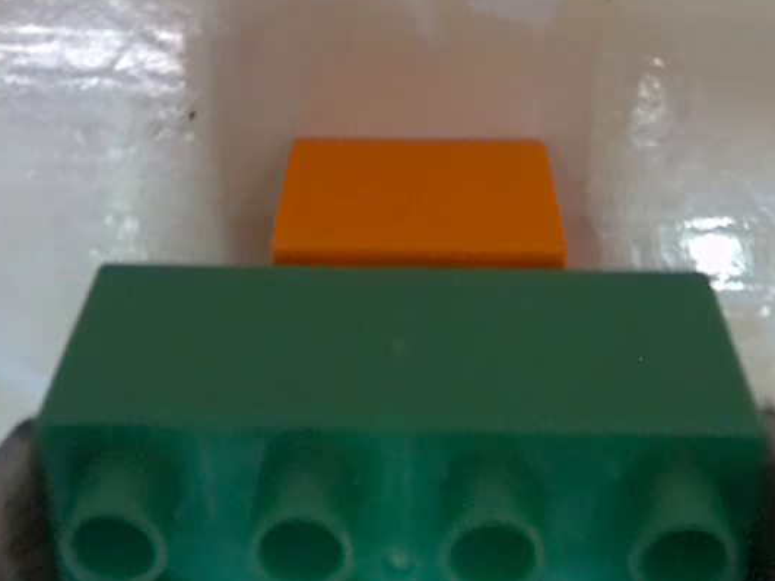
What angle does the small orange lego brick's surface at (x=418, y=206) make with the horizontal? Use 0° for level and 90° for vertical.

85°.

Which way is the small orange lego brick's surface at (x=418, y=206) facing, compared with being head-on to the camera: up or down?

Up.

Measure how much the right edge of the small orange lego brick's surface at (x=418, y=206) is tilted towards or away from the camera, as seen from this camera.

3° away from the camera.

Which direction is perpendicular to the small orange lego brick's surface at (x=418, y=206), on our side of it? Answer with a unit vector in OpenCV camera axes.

x=0.02, y=-0.72, z=-0.69

